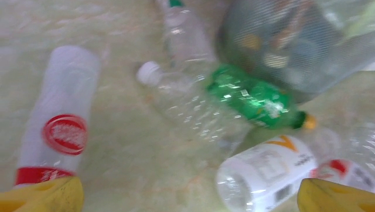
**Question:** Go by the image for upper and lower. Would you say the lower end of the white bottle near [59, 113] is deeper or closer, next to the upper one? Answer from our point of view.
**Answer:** Closer

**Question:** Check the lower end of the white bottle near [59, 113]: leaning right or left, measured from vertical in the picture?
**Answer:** Left

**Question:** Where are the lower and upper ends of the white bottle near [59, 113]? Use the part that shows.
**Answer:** [42, 186] and [76, 46]

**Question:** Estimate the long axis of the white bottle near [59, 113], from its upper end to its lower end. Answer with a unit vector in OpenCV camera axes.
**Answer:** x=0.08, y=0.86, z=-0.51

